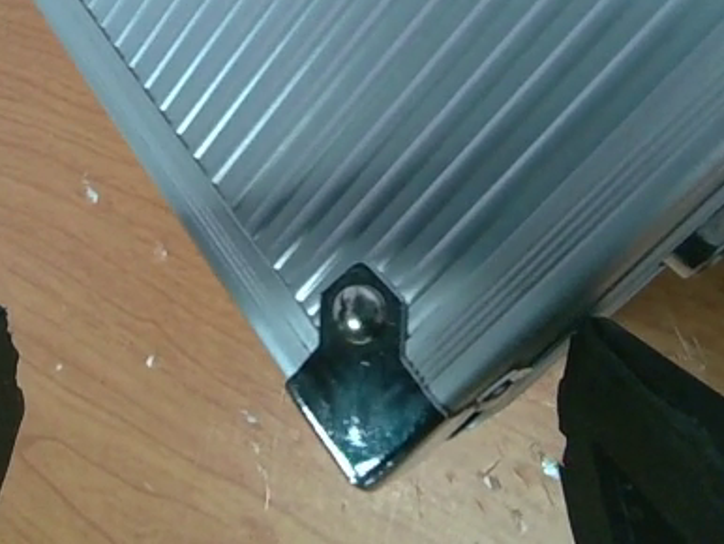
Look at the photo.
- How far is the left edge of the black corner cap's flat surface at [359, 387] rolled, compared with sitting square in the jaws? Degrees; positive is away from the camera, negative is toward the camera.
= 21
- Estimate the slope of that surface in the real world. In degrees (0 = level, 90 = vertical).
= 14 degrees
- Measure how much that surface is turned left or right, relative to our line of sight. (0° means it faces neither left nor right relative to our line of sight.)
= 17 degrees left
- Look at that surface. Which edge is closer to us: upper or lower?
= upper
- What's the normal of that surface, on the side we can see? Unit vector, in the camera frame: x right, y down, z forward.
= (-0.28, 0.12, -0.95)
